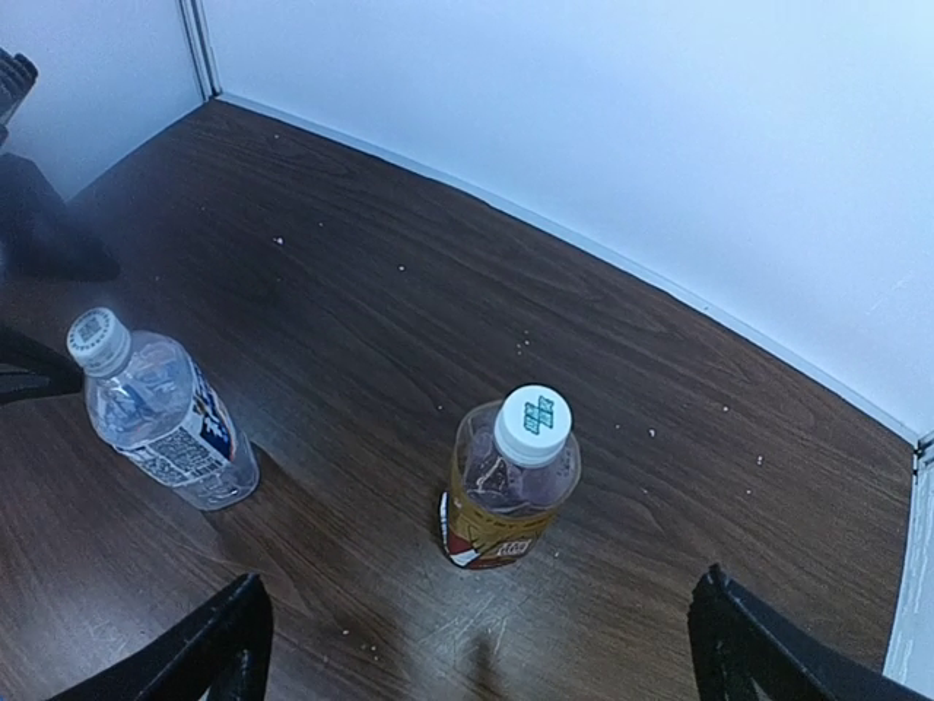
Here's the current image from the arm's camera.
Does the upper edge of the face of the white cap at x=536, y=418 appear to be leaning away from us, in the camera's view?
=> Yes
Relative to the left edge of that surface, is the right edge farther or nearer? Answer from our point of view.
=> Farther
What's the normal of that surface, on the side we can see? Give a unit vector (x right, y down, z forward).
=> x=0.10, y=-0.55, z=-0.83
